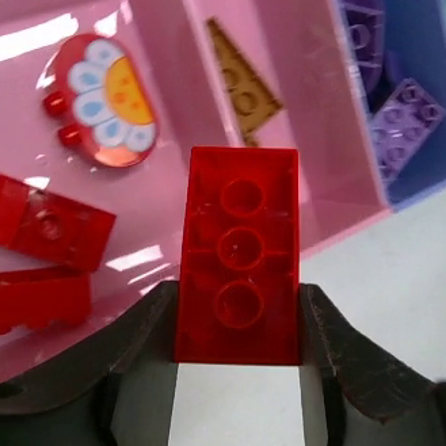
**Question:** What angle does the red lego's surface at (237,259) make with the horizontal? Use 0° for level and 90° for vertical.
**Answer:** 39°.

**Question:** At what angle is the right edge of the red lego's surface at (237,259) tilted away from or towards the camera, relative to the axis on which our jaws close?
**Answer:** 2° away.

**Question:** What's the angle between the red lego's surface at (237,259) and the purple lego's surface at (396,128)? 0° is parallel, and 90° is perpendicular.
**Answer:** 28°.

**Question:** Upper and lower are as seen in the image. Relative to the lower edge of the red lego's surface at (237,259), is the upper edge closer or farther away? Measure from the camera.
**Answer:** Farther away.

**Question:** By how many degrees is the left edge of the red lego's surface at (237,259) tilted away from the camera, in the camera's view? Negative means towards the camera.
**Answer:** 1

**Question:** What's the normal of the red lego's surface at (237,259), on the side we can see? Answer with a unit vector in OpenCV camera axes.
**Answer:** (-0.03, -0.41, -0.91)

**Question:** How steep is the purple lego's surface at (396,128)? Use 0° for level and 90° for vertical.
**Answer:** 16°.

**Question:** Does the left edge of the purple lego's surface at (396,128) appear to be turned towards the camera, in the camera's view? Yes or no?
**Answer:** Yes.

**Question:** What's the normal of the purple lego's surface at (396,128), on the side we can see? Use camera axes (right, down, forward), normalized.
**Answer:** (0.16, 0.01, -0.99)

